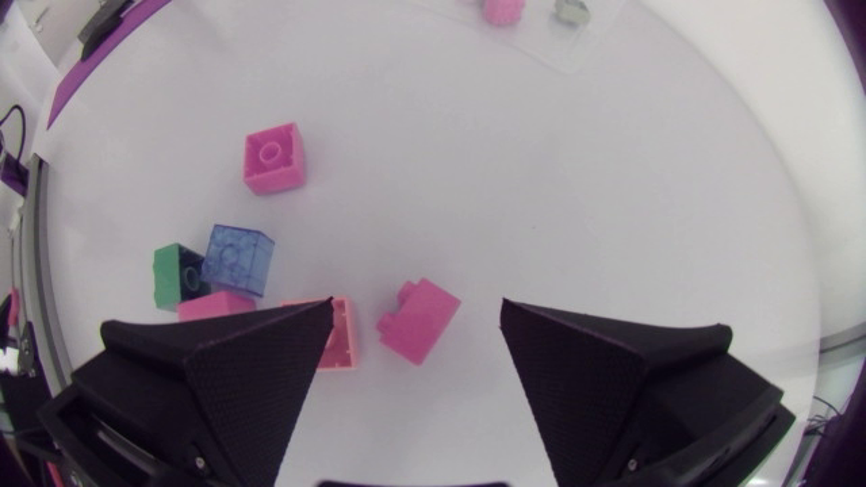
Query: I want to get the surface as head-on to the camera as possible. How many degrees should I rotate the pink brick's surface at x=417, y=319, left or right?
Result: turn it left by 3°
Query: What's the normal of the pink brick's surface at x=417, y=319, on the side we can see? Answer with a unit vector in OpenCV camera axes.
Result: [0.09, -0.29, -0.95]
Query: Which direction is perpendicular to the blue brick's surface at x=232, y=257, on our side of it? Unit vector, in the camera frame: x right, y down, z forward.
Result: [0.12, -0.30, -0.95]
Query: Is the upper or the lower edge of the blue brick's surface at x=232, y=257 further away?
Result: upper
